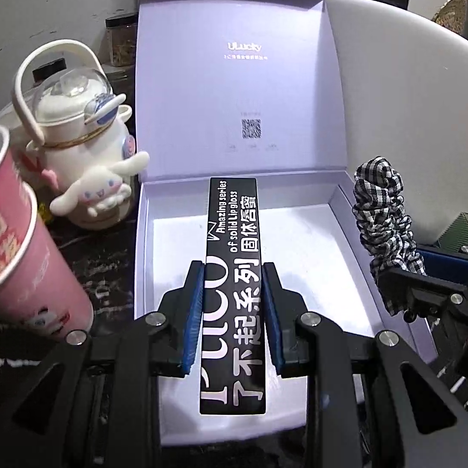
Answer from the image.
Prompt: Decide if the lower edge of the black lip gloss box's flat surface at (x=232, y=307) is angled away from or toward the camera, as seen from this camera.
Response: Toward the camera

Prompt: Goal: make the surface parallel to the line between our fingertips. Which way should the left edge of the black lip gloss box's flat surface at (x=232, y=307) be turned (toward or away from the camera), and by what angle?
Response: 0 deg

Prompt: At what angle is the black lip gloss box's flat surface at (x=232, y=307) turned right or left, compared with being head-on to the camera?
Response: 2 deg right

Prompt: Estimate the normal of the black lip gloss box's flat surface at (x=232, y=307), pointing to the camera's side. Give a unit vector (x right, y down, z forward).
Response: x=0.03, y=-0.50, z=-0.86

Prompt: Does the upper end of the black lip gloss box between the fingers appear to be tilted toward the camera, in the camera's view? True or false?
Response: False

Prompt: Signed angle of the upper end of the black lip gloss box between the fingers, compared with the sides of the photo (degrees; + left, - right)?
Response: 0

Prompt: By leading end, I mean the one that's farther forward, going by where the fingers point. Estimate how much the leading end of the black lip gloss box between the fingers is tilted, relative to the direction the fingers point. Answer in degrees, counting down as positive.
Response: -37

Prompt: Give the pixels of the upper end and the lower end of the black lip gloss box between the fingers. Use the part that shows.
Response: (x=233, y=177) and (x=232, y=414)

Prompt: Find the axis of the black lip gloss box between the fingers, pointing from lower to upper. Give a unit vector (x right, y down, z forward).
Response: x=0.00, y=-0.86, z=0.50

